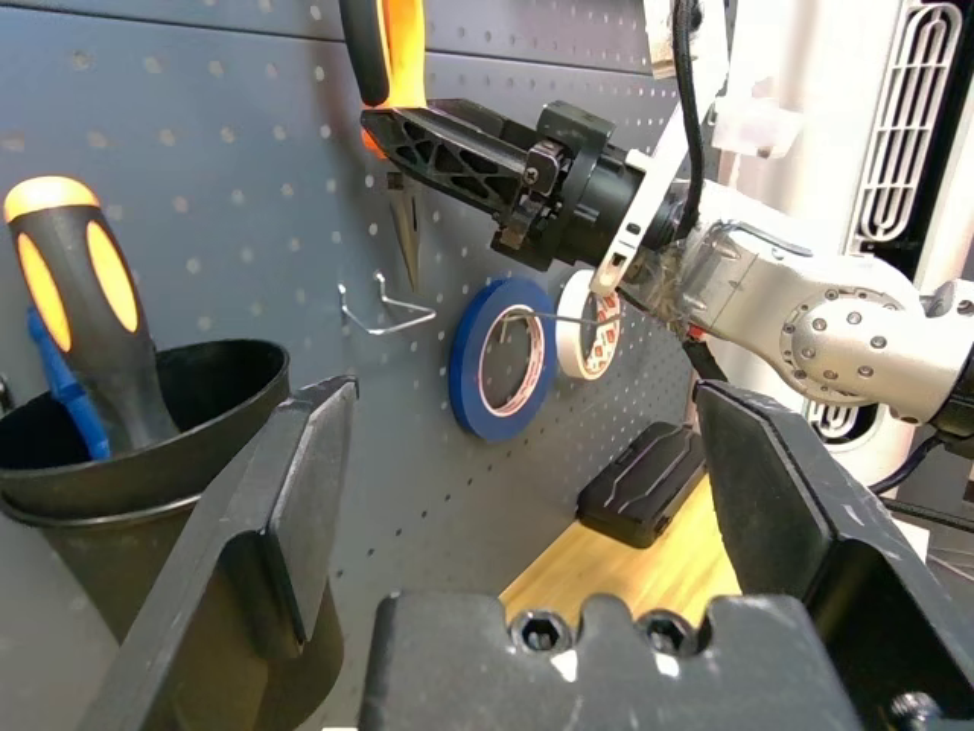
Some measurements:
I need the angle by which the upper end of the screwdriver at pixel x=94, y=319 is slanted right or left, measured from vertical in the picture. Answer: left by 22 degrees
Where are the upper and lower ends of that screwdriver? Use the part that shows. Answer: x=36, y=177 and x=146, y=445
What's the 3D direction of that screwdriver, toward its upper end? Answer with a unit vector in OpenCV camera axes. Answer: x=-0.24, y=-0.94, z=-0.24
